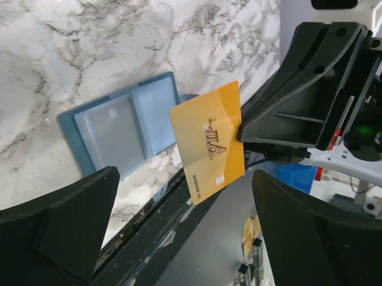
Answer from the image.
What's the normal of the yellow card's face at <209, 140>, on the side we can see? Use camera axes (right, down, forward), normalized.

[0.49, 0.39, -0.78]

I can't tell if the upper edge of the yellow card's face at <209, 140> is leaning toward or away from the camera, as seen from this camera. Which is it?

Toward

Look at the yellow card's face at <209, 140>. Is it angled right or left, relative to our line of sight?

Right

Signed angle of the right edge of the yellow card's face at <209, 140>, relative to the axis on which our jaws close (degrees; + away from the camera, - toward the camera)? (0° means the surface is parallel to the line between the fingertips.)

30

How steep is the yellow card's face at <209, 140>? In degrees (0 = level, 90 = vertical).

24 degrees

